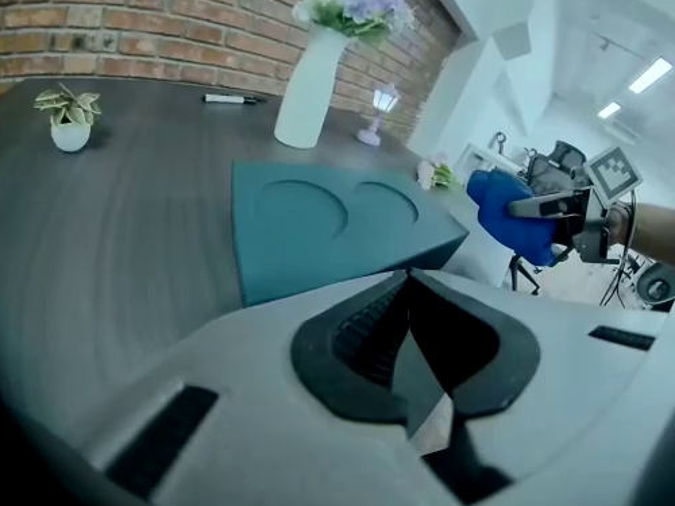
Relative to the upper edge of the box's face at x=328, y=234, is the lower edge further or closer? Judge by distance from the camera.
Closer.
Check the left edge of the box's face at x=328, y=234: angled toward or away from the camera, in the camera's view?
Toward.
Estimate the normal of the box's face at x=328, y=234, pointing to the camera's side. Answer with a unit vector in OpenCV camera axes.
[0.25, -0.61, -0.75]
